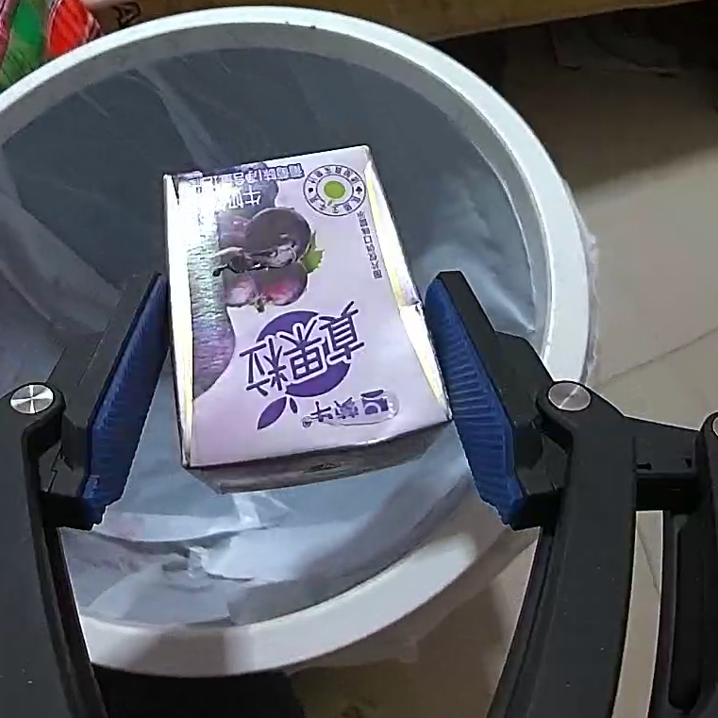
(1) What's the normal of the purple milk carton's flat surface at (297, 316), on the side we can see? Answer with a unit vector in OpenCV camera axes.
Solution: (0.08, -0.35, -0.93)
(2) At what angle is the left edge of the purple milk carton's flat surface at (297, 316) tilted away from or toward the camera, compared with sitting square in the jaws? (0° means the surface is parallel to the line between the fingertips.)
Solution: away by 2 degrees
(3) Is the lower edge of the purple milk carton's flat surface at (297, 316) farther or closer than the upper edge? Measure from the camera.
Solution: closer
